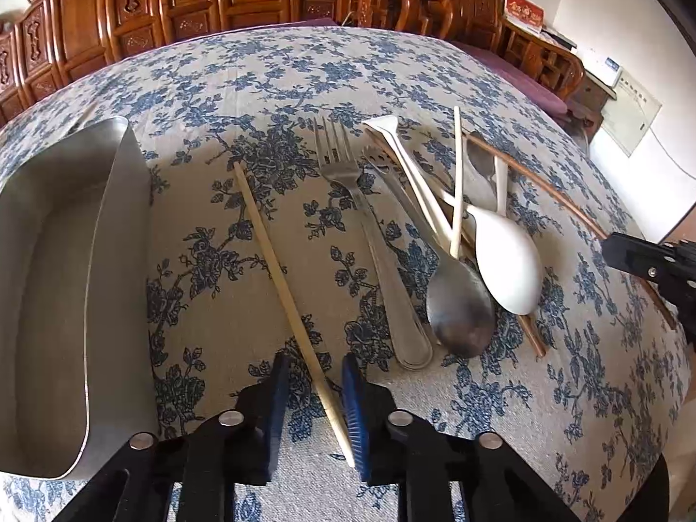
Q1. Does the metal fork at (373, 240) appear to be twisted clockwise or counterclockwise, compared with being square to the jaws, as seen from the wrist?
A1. Counterclockwise

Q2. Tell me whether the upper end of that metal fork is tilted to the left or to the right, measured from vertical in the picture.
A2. To the left

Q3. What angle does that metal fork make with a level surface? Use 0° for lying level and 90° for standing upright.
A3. 0 deg

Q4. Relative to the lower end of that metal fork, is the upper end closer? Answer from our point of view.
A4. No

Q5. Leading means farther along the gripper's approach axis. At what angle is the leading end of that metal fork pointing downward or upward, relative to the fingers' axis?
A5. 47 deg upward

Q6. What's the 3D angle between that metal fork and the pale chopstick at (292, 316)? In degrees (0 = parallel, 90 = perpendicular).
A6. 9 deg

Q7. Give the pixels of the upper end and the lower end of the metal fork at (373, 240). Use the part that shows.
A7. (318, 116) and (419, 368)

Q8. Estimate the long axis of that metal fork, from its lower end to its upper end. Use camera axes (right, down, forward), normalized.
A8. [-0.27, -0.82, 0.50]

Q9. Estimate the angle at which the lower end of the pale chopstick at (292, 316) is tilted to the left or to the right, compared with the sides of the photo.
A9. 22 deg to the right

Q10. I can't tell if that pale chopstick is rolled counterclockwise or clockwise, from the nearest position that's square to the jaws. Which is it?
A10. Counterclockwise

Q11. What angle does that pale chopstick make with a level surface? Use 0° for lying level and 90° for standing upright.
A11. 1 deg

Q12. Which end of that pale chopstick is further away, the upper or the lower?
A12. The upper end

